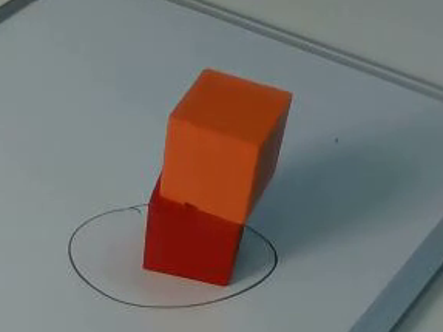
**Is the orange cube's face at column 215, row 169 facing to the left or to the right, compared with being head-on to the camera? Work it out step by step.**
Normal (right, down, forward): (-0.25, 0.55, -0.80)
Result: Left.

